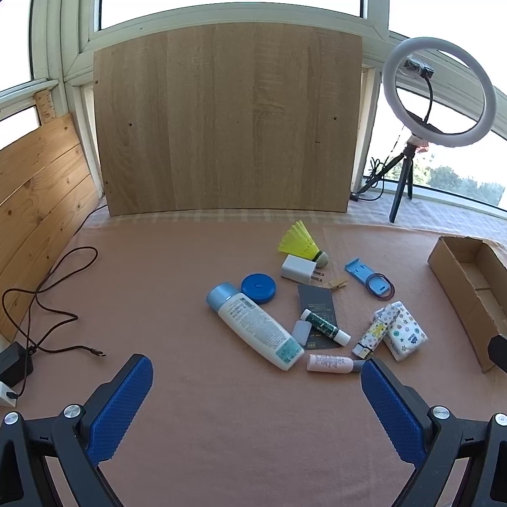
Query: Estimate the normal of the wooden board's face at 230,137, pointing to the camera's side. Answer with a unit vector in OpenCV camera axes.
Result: (0.00, 0.50, -0.86)
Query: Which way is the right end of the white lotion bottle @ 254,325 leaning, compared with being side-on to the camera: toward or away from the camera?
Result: Toward the camera
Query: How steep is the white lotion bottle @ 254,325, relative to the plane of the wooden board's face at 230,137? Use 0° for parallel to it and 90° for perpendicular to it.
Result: 44°
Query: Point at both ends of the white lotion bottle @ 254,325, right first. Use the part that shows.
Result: 295,362 and 213,287
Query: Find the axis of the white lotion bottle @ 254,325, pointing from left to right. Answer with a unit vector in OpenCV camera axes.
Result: (0.69, 0.53, -0.49)
